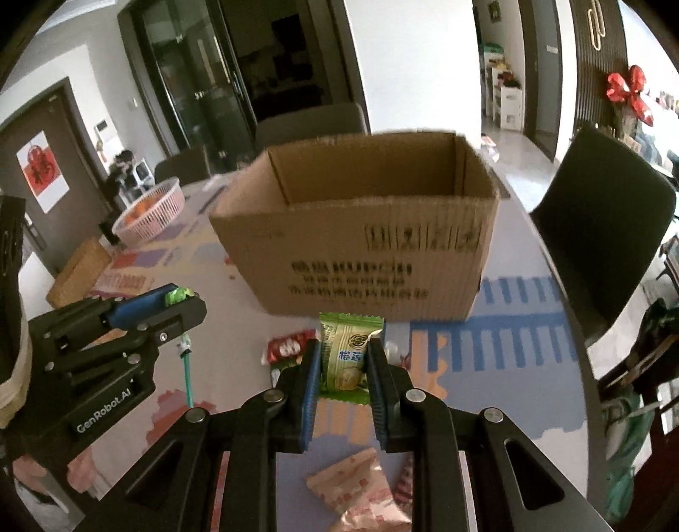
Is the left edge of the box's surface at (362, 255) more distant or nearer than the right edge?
More distant

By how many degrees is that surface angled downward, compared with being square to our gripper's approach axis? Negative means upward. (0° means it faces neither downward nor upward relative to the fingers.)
36

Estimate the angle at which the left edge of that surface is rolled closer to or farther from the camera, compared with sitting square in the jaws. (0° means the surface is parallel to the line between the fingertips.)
Farther by 11°

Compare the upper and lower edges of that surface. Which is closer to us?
Upper

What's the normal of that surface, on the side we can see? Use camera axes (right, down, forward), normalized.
[-0.19, 0.74, -0.64]

